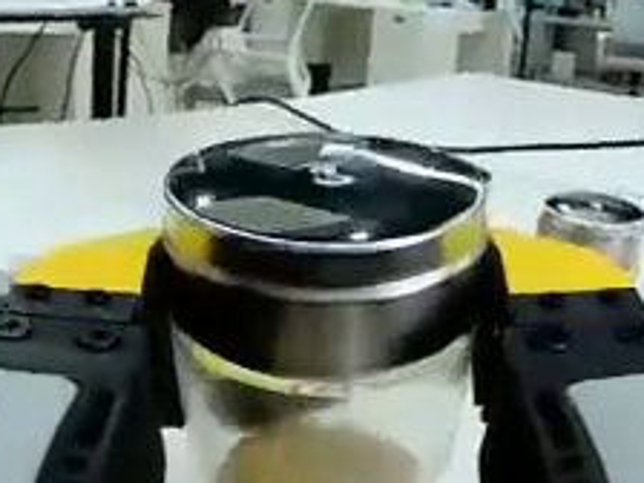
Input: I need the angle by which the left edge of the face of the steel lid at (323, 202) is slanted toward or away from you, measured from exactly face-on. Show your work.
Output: Normal (right, down, forward): x=0.03, y=-0.85, z=-0.53
Result: toward by 3°
